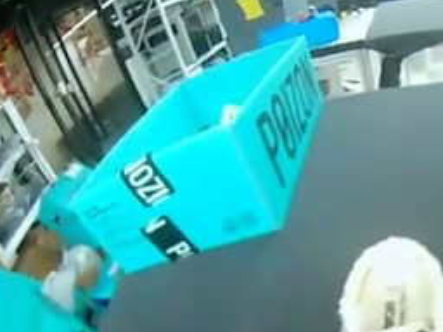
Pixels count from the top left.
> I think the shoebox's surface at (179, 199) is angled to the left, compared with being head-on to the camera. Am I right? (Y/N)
Y
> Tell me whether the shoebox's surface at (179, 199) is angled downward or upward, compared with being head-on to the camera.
Downward.
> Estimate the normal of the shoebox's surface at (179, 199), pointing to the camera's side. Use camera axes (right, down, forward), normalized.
x=-0.27, y=0.55, z=-0.79
